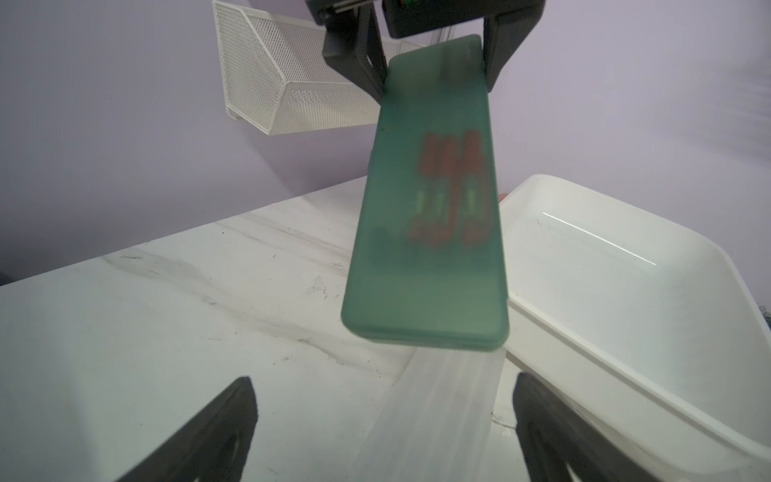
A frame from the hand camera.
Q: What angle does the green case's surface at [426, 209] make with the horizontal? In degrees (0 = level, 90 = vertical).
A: 34°
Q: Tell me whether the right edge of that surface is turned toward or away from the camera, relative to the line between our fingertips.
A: toward
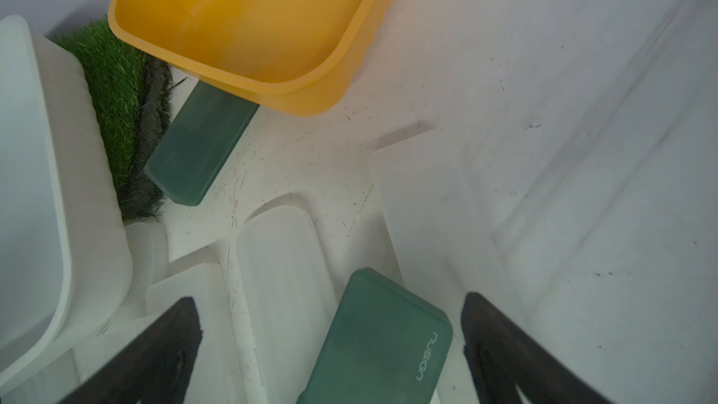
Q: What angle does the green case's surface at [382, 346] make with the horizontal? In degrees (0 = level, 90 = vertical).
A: 3°
